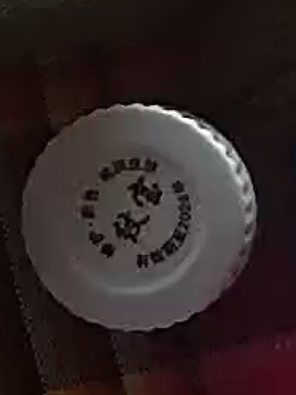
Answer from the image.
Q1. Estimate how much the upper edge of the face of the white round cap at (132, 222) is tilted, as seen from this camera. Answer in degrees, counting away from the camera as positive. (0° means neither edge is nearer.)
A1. -3

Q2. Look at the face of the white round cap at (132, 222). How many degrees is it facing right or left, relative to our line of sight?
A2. 9 degrees left.

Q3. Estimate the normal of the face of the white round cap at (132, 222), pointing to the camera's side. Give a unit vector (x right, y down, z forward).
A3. x=-0.14, y=0.03, z=-0.99

